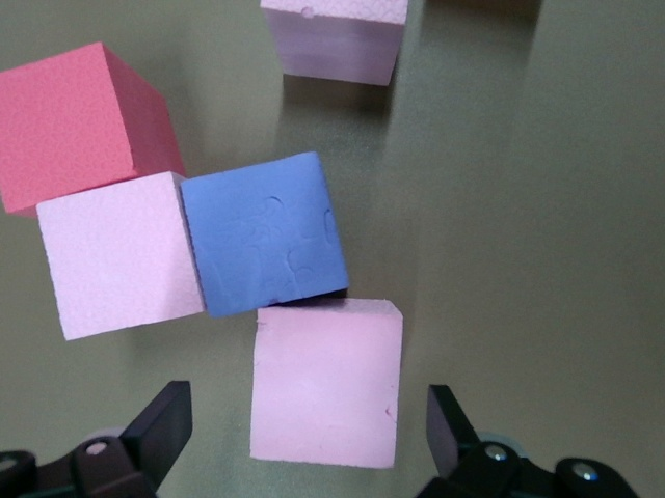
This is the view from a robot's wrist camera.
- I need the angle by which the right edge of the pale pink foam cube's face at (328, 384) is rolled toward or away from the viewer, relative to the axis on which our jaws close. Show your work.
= Normal (right, down, forward): [-0.05, -0.01, -1.00]
Line between the fingertips: [1.00, -0.02, -0.01]
Result: 2° toward
